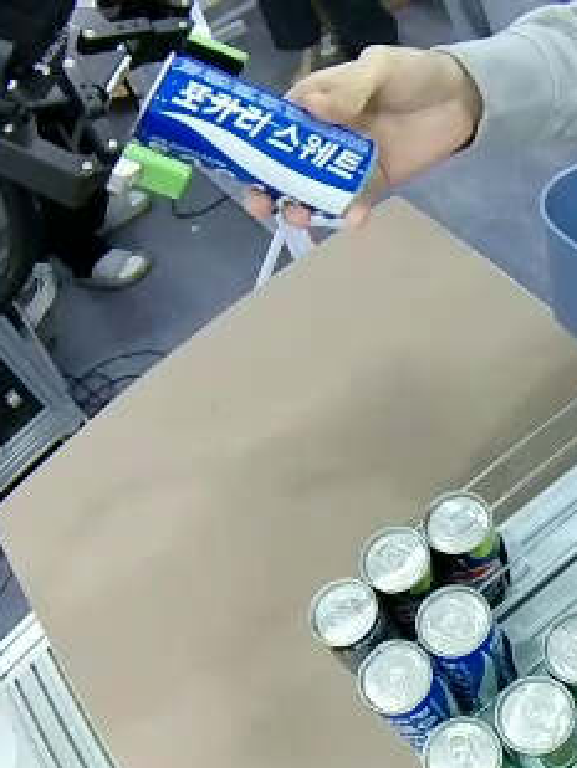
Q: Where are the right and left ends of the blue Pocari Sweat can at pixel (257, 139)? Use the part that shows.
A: (365, 186) and (149, 96)
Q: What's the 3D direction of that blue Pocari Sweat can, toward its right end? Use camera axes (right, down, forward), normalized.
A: (0.92, 0.34, 0.21)
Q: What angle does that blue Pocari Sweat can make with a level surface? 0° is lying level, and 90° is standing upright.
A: 42 degrees
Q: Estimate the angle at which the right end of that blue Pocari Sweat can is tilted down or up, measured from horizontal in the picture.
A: down by 23 degrees
